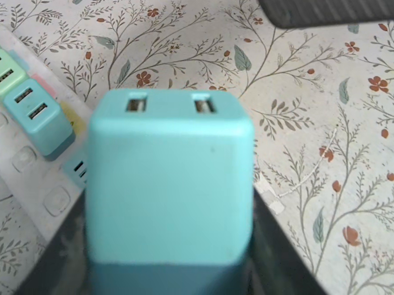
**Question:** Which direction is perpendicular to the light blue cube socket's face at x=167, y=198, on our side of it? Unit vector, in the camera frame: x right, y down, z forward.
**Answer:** (0.10, 0.41, -0.91)

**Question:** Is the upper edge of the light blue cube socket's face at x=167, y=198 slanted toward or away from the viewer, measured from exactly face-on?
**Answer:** Toward.

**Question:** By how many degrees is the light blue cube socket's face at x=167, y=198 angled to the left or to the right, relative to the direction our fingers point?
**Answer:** 0 deg.

